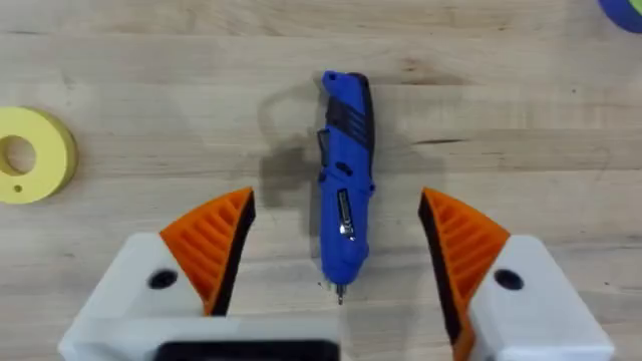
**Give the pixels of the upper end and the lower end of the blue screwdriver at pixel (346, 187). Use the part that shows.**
(350, 71) and (342, 304)

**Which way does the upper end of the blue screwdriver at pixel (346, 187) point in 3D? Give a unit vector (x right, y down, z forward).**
[0.03, -1.00, -0.09]

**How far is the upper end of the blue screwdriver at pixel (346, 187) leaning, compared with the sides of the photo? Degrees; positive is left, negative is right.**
-2

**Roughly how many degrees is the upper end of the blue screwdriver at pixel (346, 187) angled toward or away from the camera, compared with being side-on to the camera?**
Toward by 7 deg.

